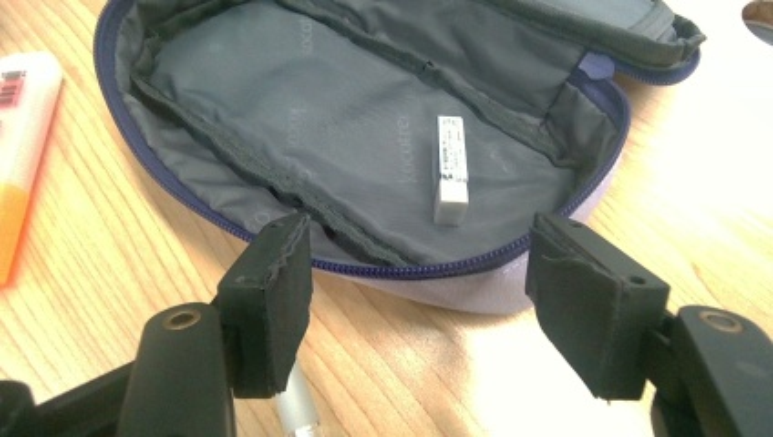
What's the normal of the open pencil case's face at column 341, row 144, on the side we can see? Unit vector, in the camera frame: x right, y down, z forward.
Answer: [0.06, -0.49, -0.87]
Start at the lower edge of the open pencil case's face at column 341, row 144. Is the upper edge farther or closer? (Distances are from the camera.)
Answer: Farther.
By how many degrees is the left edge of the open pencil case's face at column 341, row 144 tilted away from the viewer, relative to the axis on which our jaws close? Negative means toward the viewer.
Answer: -3
